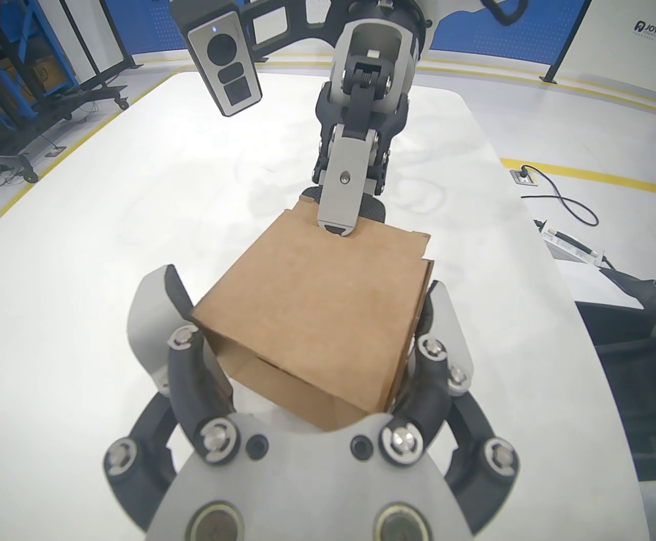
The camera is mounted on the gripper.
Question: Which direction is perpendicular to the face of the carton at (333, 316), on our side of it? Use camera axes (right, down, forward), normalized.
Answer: x=0.11, y=-0.56, z=-0.82

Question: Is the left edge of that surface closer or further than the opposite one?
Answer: closer

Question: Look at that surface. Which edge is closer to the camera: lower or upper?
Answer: lower

